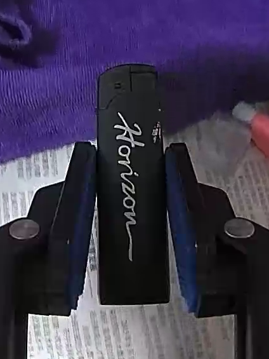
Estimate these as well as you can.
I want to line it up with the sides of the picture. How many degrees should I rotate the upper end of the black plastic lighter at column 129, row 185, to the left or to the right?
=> turn it 1 degree to the right
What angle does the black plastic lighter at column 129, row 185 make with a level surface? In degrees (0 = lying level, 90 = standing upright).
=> 5 degrees
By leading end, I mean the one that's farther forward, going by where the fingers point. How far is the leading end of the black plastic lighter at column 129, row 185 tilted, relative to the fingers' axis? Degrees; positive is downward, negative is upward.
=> -43
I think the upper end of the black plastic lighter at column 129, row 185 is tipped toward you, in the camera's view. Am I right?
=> no
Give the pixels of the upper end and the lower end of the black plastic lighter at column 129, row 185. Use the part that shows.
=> column 128, row 64 and column 131, row 305
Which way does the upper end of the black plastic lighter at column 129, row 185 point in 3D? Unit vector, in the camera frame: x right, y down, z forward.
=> x=-0.02, y=-0.97, z=0.22
